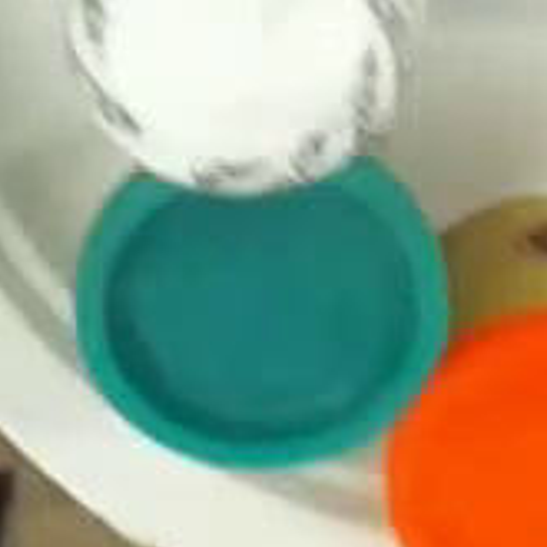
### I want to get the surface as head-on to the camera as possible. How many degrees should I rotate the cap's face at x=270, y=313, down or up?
Turn it 31 degrees up.

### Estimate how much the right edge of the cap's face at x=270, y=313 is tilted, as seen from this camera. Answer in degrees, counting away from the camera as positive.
-7

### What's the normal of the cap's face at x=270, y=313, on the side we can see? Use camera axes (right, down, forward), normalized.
[-0.11, 0.49, -0.86]

